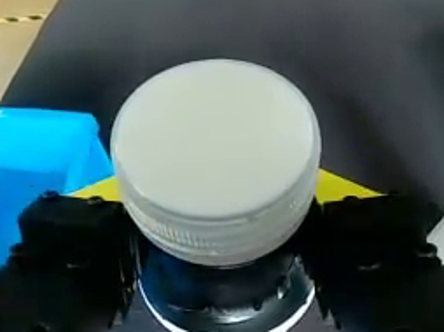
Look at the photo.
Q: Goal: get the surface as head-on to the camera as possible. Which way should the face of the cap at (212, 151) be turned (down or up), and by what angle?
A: Turn it 26° down
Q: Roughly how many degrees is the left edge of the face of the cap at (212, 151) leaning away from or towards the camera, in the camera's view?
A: 3° away
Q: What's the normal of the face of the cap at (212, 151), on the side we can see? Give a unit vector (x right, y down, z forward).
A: (-0.02, -0.40, -0.91)
